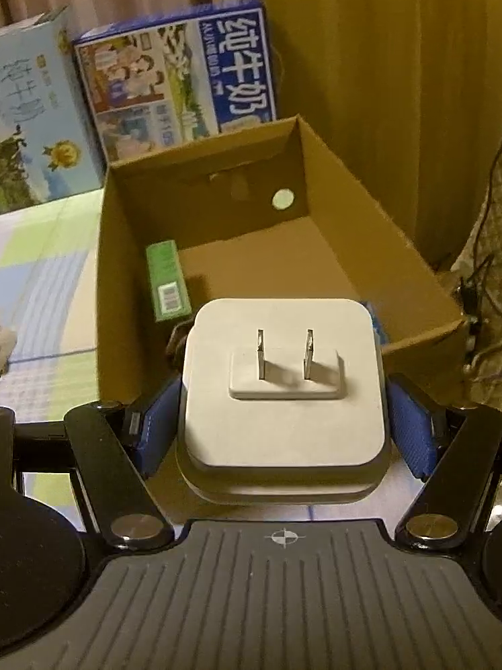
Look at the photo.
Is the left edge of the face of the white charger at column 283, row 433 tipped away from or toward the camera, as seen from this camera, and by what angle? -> 2° away
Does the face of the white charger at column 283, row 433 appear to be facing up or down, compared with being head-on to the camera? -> up
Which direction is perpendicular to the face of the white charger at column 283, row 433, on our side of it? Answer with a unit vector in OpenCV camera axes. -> (-0.08, -0.59, -0.80)
